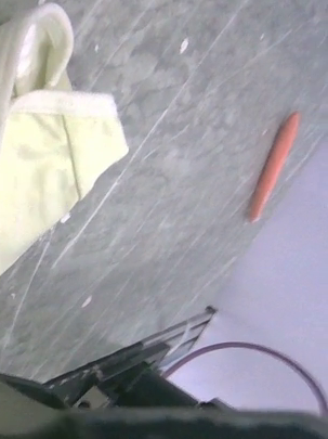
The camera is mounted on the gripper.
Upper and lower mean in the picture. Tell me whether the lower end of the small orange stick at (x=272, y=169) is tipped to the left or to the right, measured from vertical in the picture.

Left

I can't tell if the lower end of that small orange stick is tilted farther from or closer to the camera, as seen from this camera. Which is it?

Farther

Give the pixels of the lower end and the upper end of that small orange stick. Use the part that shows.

(x=250, y=221) and (x=296, y=112)

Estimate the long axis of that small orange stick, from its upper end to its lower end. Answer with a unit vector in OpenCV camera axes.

(-0.08, 0.62, 0.78)

